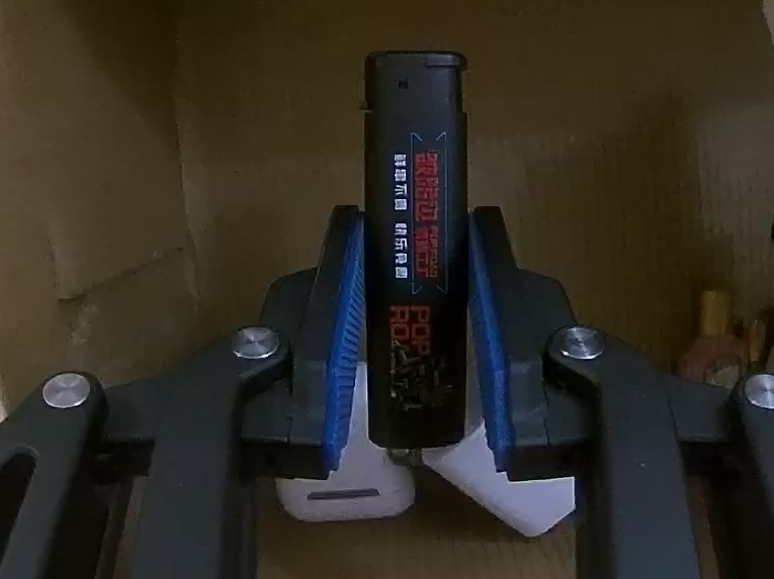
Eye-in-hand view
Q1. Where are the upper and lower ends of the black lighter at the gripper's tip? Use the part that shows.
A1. column 415, row 52 and column 413, row 449

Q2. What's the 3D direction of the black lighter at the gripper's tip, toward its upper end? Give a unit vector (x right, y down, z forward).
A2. x=0.01, y=-0.99, z=-0.15

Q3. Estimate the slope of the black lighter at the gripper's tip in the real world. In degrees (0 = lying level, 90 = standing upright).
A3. 18 degrees

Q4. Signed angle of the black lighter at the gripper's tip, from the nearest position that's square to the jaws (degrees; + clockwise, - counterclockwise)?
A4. 0

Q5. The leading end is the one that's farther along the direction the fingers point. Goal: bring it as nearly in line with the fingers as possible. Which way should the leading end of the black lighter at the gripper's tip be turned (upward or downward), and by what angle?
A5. turn it 62 degrees down

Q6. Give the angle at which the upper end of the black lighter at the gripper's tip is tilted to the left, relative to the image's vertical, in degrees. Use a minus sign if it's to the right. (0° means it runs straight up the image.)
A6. 0

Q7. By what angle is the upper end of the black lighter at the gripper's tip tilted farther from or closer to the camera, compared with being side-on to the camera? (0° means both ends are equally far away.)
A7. 6 degrees closer

